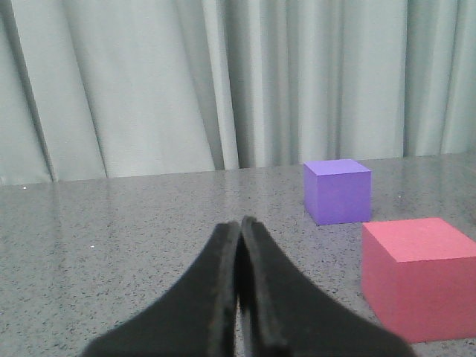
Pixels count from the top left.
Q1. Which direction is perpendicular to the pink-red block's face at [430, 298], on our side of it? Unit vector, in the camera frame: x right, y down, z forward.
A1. (0.00, 0.29, -0.96)

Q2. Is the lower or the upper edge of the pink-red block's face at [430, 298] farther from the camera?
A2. the lower edge

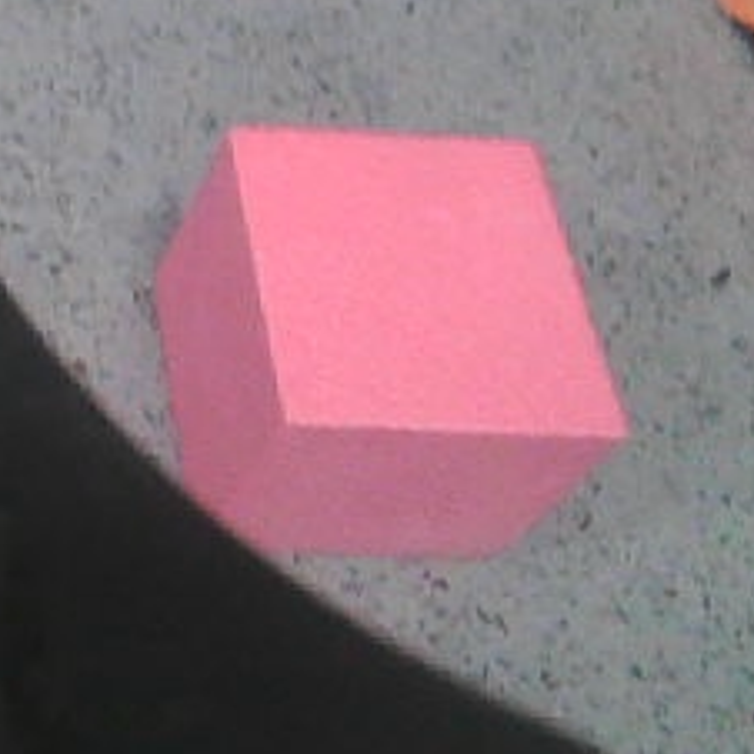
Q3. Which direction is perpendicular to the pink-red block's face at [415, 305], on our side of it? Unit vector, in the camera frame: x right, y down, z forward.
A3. (0.33, -0.44, -0.83)

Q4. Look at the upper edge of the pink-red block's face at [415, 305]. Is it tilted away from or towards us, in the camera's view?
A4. away from us

